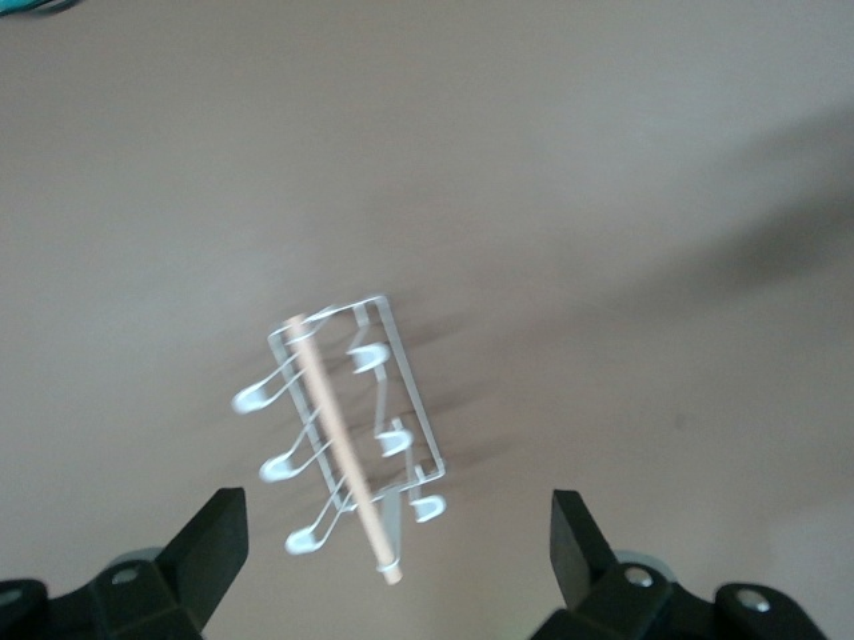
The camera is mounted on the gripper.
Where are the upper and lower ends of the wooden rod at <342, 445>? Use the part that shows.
<292, 317> and <396, 583>

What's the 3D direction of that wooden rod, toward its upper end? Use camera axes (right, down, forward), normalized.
[-0.33, -0.94, -0.12]

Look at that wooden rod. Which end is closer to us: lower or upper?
the upper end

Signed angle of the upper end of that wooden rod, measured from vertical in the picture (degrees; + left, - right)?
21

